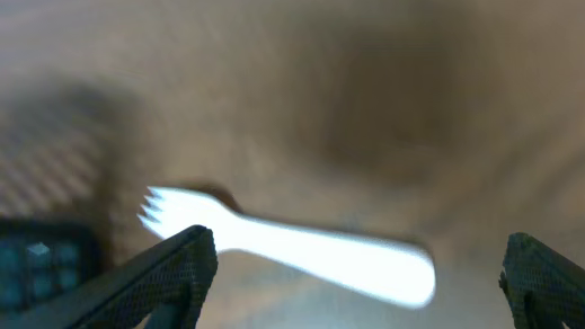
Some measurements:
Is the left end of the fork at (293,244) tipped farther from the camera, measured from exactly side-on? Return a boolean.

True

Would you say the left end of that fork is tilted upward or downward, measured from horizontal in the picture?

Up

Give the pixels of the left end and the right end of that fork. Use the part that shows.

(144,197) and (434,289)

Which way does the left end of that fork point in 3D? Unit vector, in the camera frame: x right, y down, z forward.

x=-0.92, y=-0.27, z=0.28

